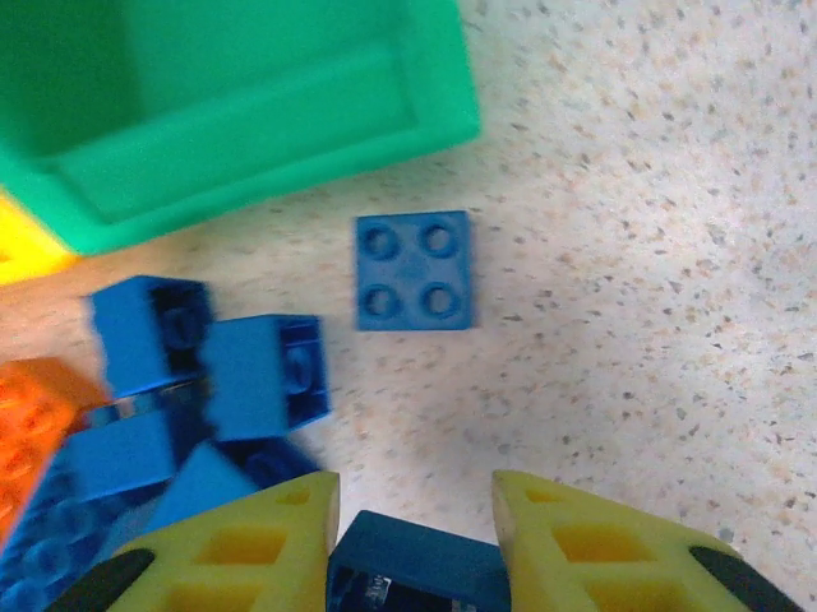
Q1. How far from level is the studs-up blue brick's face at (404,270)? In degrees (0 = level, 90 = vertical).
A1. 3 degrees.

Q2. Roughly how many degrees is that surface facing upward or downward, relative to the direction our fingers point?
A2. Upward by 26 degrees.

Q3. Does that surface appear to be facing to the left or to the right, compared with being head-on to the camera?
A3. To the left.

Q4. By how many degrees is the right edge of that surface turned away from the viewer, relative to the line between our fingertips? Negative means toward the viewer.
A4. -10

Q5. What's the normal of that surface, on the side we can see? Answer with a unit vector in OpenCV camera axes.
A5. (-0.18, -0.01, -0.98)

